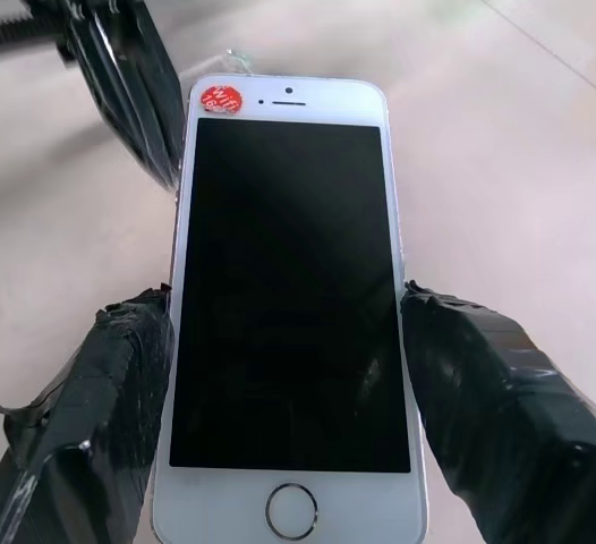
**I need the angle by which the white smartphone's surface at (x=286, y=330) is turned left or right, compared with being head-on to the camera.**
right by 7°

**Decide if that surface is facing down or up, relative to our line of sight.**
up

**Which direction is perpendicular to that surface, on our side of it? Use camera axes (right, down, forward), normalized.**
[0.14, -0.36, -0.92]

